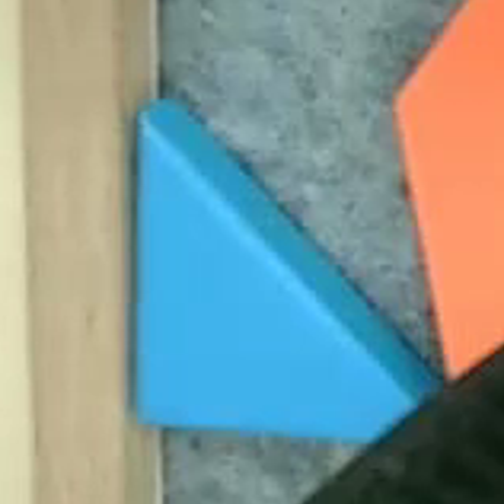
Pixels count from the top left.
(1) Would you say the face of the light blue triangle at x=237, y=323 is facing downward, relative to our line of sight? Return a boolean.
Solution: True
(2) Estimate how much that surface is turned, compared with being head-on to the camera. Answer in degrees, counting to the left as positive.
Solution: 24
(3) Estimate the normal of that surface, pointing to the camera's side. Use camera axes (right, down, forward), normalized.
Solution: [-0.37, 0.33, -0.87]
